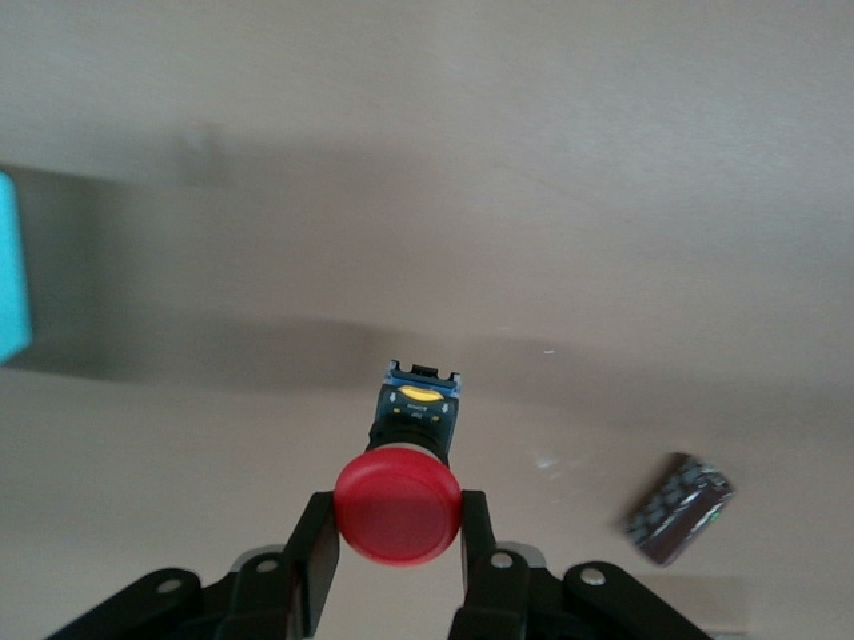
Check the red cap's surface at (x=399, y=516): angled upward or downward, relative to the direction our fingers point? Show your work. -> Normal (right, down, forward): x=-0.06, y=0.22, z=-0.97
Fingers: x=0.01, y=-0.08, z=1.00
Result: Down.
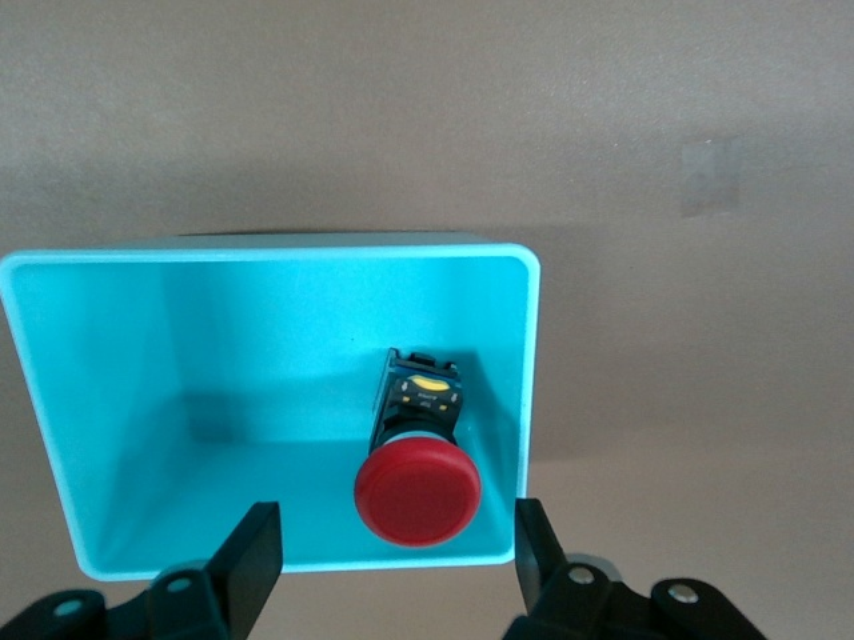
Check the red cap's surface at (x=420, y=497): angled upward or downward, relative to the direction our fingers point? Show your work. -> Normal (right, down, forward): x=0.07, y=0.29, z=-0.96
Fingers: x=0.01, y=-0.08, z=1.00
Result: Down.
